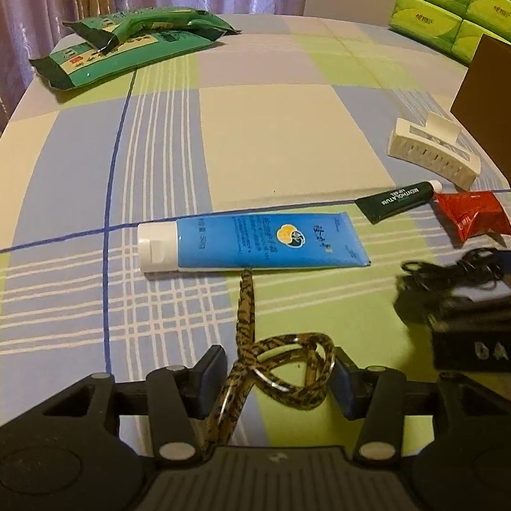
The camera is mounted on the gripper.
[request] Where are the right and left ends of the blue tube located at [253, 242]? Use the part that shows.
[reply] [370, 244] and [138, 242]
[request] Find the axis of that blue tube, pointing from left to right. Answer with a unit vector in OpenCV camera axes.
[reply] (0.94, 0.00, 0.33)
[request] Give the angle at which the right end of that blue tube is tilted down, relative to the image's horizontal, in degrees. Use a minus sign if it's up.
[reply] 1
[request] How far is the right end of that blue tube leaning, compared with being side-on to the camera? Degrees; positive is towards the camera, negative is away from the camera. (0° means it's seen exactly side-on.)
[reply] -22
